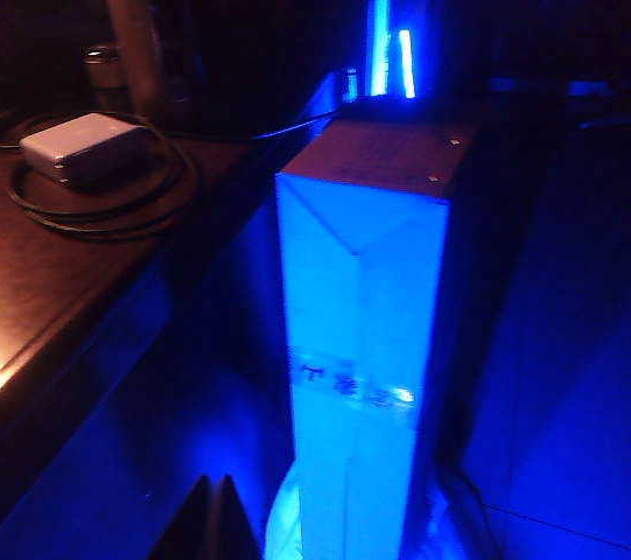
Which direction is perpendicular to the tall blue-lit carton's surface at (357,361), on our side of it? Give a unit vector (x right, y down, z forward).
[-0.38, 0.54, -0.75]
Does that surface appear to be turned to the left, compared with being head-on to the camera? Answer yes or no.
Yes.
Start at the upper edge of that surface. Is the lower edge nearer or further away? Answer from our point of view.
Further away.
